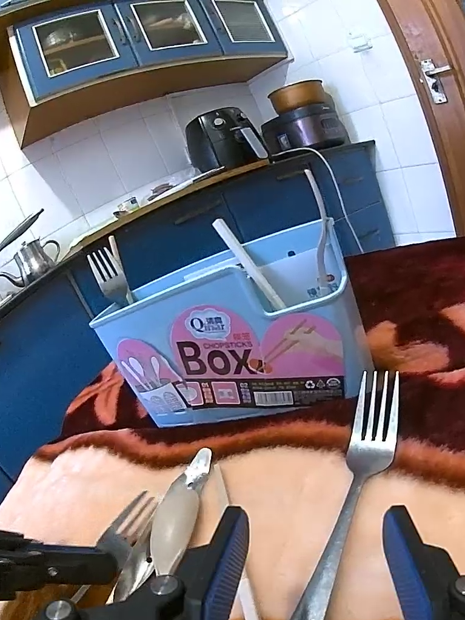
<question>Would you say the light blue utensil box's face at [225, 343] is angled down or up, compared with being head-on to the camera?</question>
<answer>Down</answer>
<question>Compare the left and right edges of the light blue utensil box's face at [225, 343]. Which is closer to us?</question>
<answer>Right</answer>
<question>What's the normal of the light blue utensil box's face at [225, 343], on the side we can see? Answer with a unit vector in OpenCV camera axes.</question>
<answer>x=-0.32, y=0.42, z=-0.85</answer>
